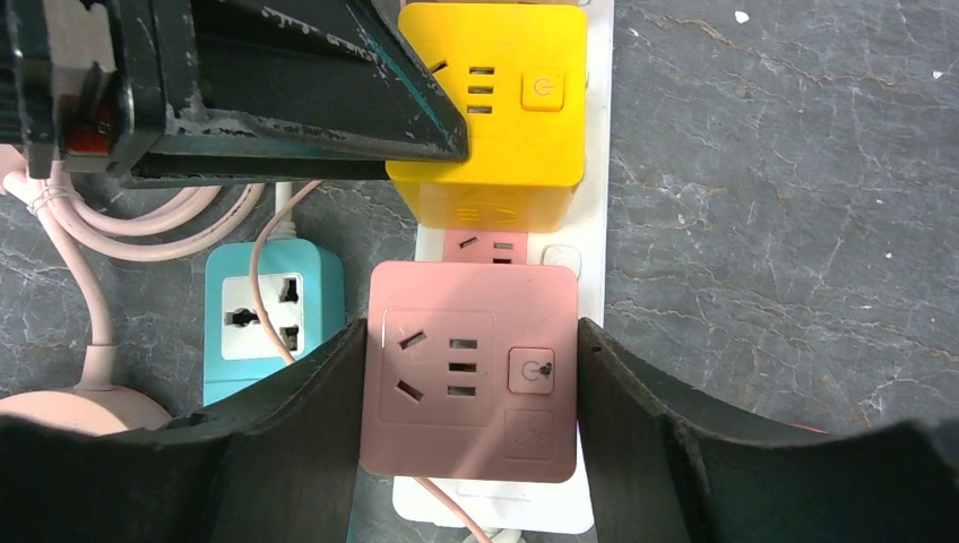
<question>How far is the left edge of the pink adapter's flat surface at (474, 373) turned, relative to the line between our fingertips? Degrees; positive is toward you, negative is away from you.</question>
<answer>-1</answer>
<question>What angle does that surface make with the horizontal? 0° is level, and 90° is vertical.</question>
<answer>0°</answer>
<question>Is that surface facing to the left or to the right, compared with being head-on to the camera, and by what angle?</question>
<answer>left by 1°</answer>
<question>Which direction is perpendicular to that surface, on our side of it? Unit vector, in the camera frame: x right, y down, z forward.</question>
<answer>x=-0.02, y=-0.16, z=-0.99</answer>
